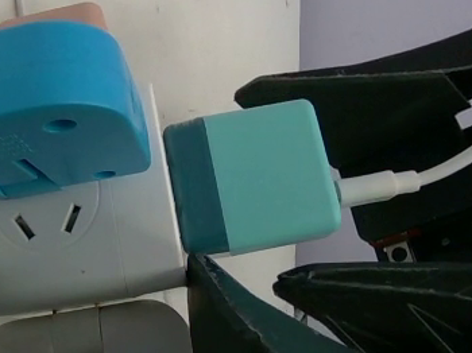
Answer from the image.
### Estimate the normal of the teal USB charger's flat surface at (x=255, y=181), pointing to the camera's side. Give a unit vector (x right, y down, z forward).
(0.14, -0.26, -0.96)

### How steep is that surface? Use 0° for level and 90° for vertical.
67 degrees

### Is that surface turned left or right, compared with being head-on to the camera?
Right

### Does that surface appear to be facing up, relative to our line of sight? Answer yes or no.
Yes

